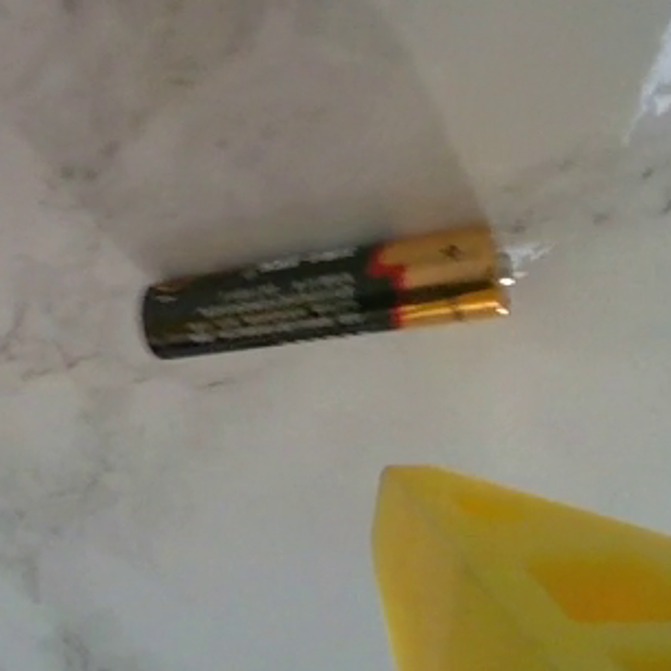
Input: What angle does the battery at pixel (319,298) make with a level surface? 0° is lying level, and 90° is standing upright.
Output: 3 deg
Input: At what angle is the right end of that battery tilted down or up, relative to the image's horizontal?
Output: 8 deg up
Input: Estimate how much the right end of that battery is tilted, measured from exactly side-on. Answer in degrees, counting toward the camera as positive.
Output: 13
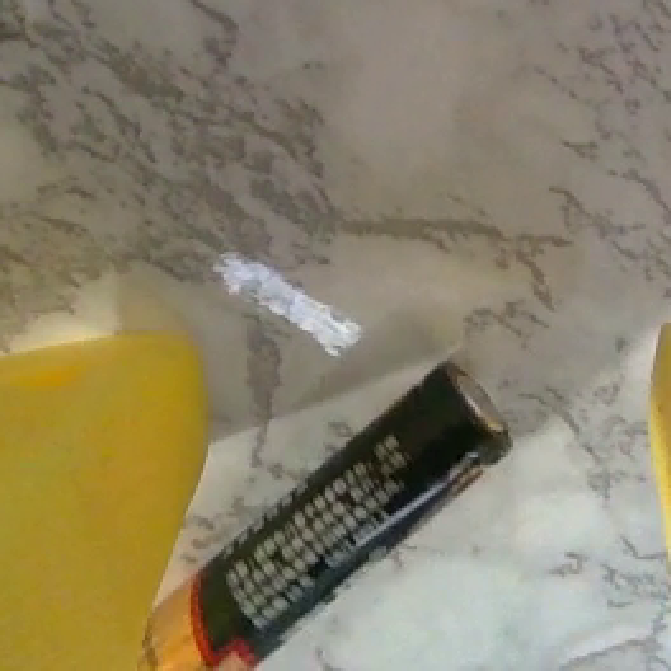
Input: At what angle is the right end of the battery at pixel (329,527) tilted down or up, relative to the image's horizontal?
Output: 38 deg up
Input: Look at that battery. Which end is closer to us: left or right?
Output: the right end
